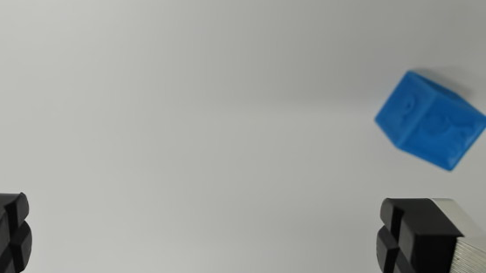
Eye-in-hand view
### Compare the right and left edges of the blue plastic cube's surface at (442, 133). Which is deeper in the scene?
The right edge

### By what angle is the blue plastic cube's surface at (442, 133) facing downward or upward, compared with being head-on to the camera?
29° downward

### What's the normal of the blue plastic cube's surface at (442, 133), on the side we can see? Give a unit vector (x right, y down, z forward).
[0.10, 0.45, -0.89]

